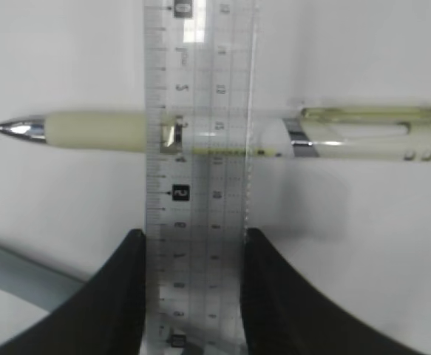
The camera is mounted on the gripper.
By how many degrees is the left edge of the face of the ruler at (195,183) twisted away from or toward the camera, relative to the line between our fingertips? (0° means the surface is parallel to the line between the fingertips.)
Away from the camera by 1 degree.
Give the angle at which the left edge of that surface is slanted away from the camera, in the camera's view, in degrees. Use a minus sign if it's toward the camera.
-1
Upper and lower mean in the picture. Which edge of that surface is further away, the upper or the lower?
The lower edge.
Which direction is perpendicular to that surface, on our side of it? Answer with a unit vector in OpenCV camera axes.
[0.07, 0.27, -0.96]
